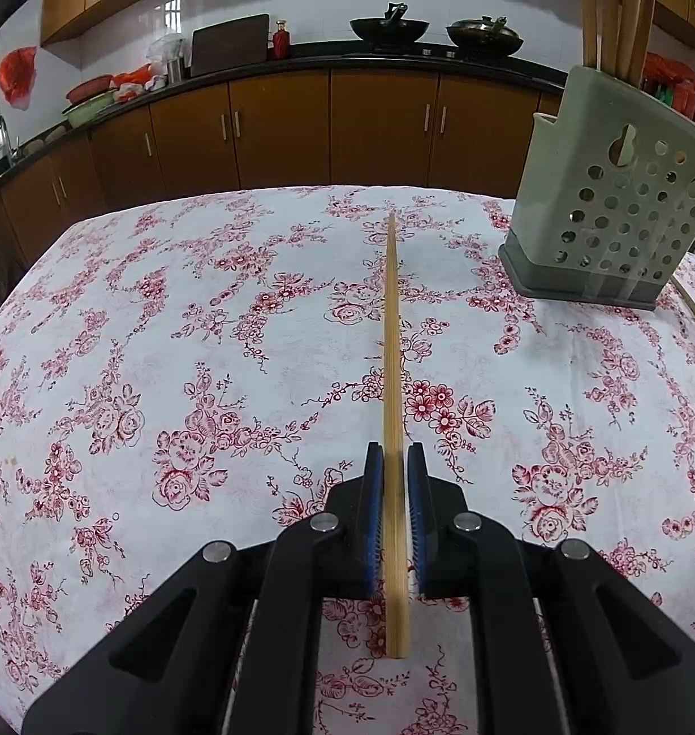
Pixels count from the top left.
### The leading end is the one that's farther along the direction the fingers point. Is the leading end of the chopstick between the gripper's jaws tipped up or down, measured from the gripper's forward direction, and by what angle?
Up by 36 degrees

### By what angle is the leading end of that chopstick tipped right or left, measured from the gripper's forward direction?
Left by 1 degree

